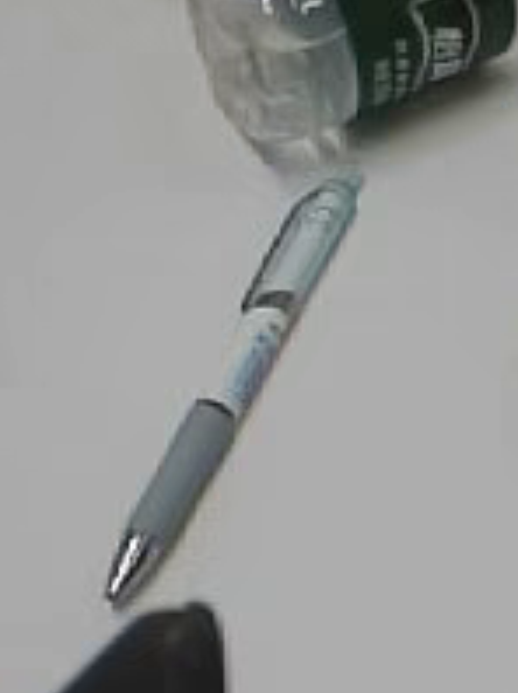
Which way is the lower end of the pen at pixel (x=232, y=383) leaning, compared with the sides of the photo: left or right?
Left

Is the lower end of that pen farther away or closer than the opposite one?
Closer

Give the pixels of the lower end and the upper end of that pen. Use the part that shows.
(x=113, y=607) and (x=346, y=168)

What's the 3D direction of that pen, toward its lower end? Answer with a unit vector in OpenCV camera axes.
x=-0.37, y=0.71, z=-0.61

